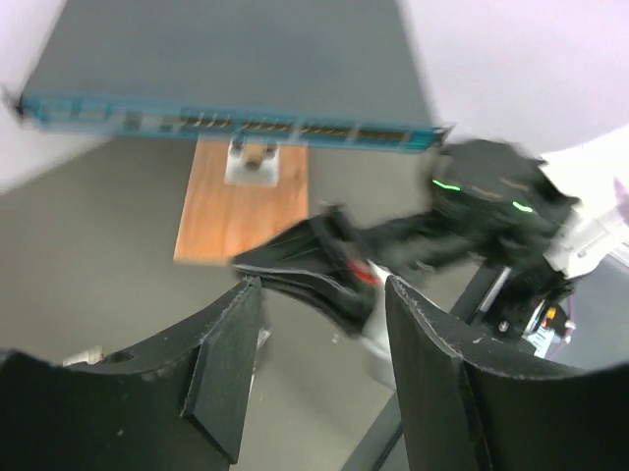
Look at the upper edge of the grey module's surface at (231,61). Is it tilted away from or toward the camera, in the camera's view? away
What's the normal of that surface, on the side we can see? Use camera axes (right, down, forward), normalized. [0.15, -0.48, -0.87]
